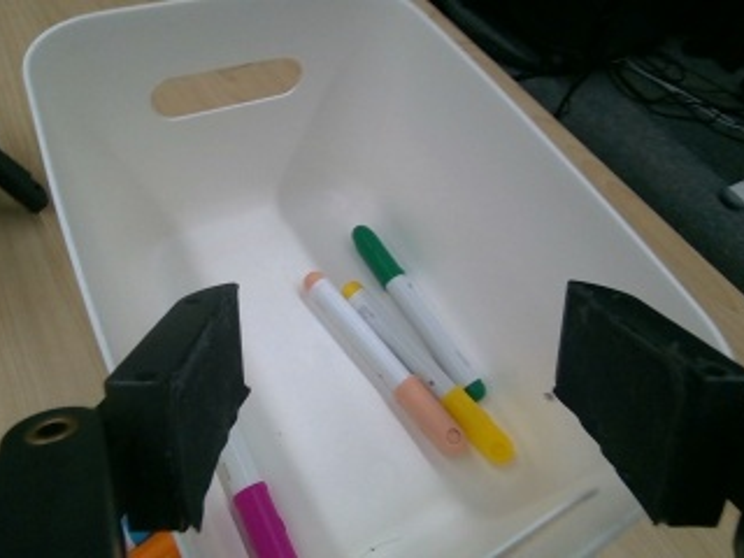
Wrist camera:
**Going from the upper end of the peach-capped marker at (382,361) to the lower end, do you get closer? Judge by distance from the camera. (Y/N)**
Y

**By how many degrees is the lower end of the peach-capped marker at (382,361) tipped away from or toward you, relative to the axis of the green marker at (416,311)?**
Away from me by 1 degree.

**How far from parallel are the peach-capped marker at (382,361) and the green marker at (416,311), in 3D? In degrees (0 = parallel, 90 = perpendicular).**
8 degrees.

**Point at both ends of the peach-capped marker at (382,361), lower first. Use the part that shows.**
(463,452) and (305,277)

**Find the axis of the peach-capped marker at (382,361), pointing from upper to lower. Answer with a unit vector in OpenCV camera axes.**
[0.65, 0.68, -0.33]

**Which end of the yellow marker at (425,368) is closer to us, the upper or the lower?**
The lower end.

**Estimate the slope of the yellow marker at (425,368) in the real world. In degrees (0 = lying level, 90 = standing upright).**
3 degrees.

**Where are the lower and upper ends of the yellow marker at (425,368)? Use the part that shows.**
(511,460) and (347,284)

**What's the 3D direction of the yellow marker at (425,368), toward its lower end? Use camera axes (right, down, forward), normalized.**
[0.65, 0.66, -0.37]

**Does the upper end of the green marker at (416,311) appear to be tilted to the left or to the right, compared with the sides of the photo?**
To the left.

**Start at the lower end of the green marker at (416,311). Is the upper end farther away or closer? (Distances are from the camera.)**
Farther away.

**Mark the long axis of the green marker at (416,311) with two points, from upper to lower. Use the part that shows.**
(355,227) and (480,399)

